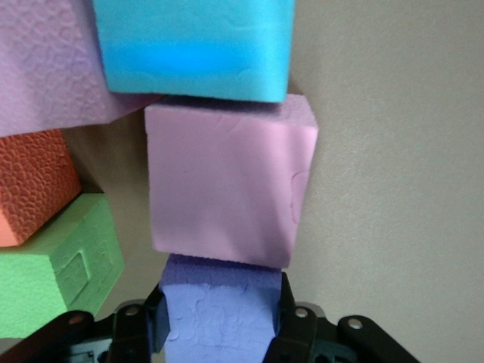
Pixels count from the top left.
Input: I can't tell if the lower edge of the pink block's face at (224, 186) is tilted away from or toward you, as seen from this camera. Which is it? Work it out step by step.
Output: Normal (right, down, forward): x=-0.12, y=0.43, z=-0.90
Result: Away.
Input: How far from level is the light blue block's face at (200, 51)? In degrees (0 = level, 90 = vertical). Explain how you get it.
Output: Normal (right, down, forward): x=-0.13, y=0.44, z=-0.89
Up: x=-0.11, y=0.43, z=-0.90
Result: 1°.
